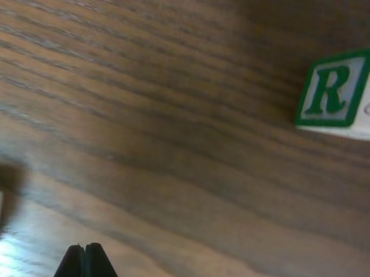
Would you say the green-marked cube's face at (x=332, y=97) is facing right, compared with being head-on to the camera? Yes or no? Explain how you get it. Normal (right, down, forward): [-0.93, -0.18, -0.33]
Result: no
